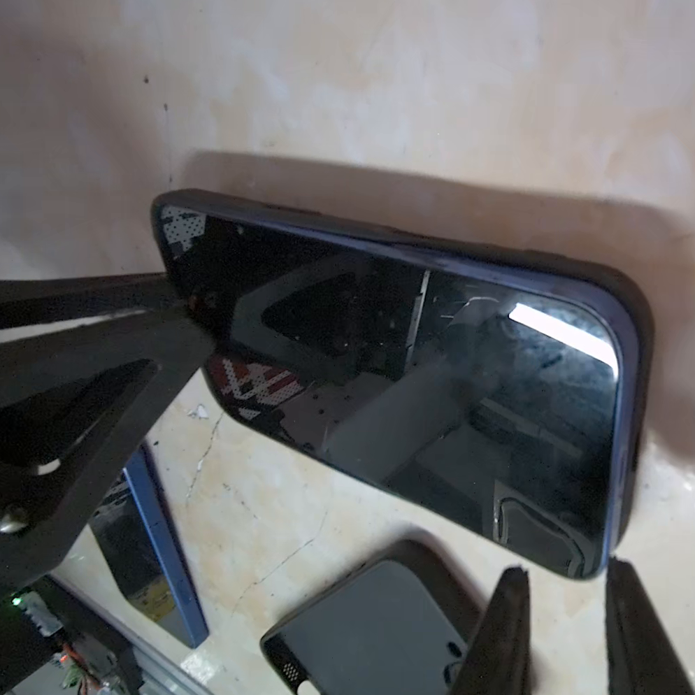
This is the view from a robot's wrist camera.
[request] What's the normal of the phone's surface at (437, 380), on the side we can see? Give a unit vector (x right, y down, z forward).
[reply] [-0.71, 0.38, -0.59]
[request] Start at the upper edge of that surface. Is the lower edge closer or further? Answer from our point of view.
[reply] further
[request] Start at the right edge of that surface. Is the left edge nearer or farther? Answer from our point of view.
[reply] farther
